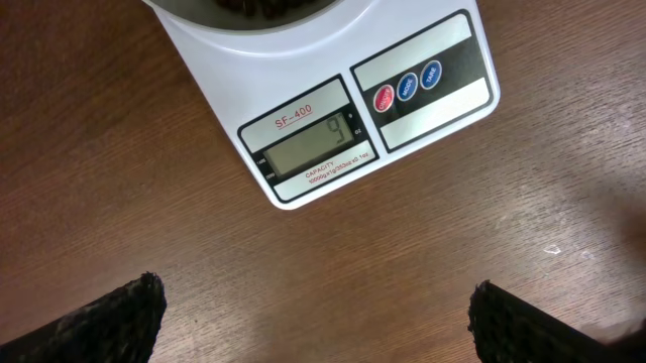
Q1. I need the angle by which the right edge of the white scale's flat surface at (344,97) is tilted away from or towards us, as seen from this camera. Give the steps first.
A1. Normal (right, down, forward): [0.04, 0.37, -0.93]
Result: 6° away from us

